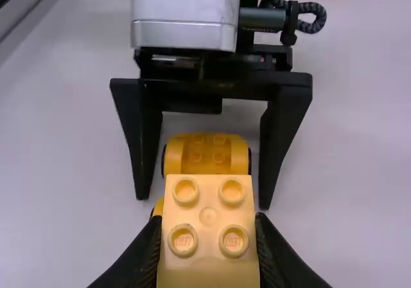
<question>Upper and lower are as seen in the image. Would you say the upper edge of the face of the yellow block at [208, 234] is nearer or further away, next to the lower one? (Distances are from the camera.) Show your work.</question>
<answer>Normal (right, down, forward): x=0.02, y=-0.48, z=-0.87
Result: Further away.</answer>
